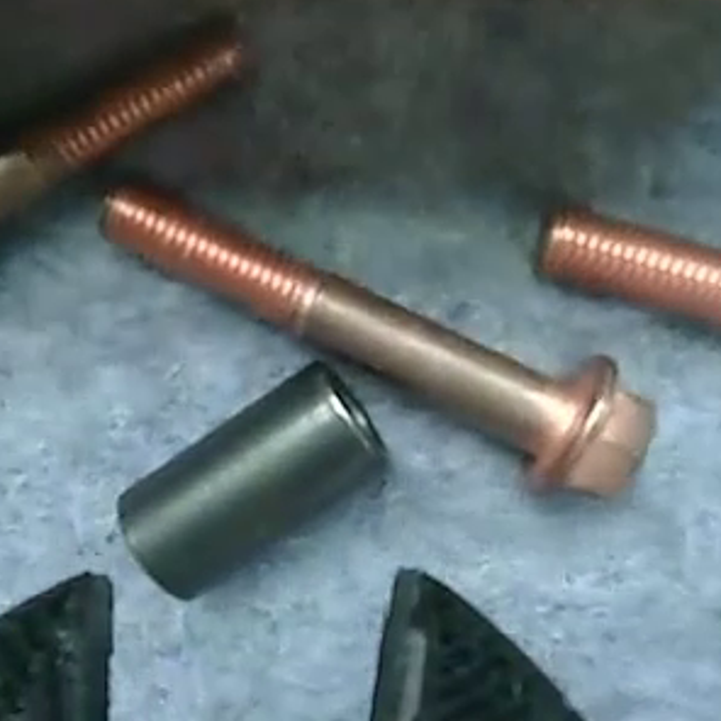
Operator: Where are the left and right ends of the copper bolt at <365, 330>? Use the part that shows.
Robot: <105, 207> and <641, 460>
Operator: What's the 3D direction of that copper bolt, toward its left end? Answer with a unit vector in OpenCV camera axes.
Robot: x=-0.90, y=-0.43, z=-0.05
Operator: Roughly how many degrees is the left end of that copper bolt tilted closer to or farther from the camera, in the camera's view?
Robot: 3 degrees closer to the camera.
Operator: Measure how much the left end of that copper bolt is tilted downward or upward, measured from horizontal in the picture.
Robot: 25 degrees upward.
